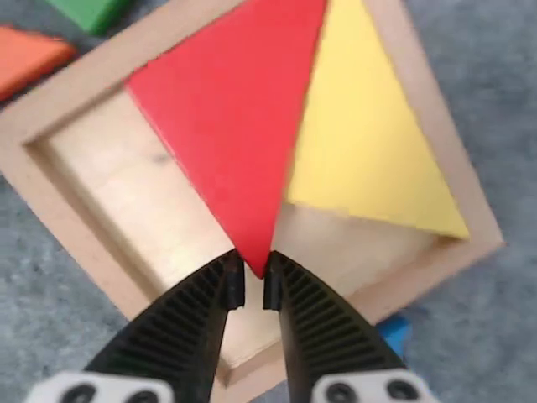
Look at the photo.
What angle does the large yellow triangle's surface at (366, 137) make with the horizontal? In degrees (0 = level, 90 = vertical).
2 degrees
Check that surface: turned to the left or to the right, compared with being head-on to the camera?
right
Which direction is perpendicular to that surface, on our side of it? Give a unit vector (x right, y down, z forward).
(0.14, 0.23, -0.96)
